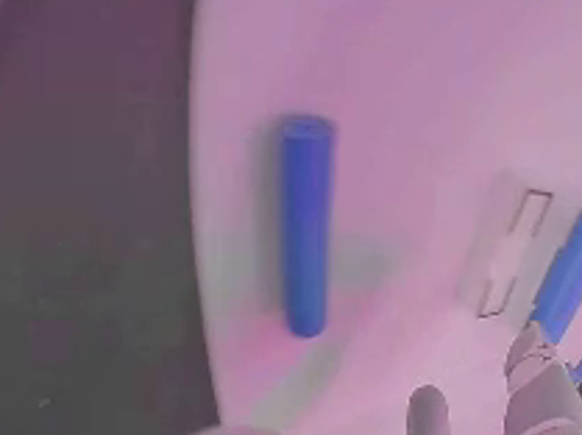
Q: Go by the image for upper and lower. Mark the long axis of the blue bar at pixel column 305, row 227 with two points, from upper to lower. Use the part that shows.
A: column 307, row 115 and column 308, row 336
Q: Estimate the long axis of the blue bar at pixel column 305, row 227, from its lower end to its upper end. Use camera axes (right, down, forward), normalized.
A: x=-0.05, y=-0.89, z=-0.46
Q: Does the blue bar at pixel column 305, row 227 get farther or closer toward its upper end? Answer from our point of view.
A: Closer.
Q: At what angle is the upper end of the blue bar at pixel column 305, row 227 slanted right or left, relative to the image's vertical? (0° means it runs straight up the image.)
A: 0°.
